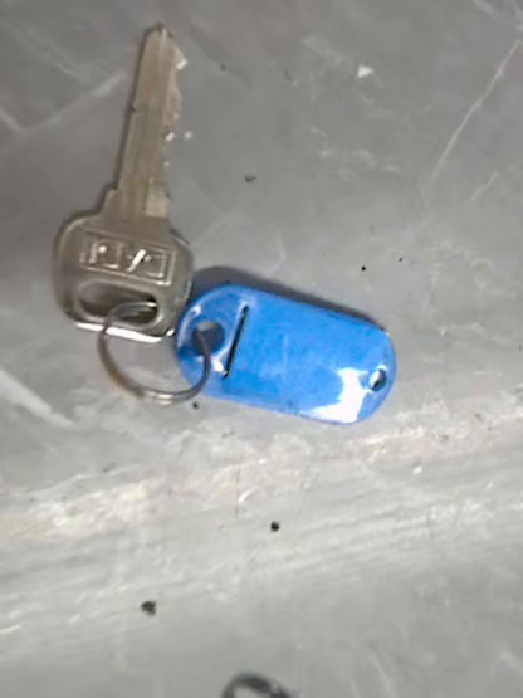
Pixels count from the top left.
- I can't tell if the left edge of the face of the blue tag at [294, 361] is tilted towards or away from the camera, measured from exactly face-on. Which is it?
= towards the camera
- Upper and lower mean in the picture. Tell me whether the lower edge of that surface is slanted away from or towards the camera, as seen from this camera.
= away from the camera
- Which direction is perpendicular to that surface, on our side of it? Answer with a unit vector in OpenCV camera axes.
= [0.25, 0.28, -0.93]
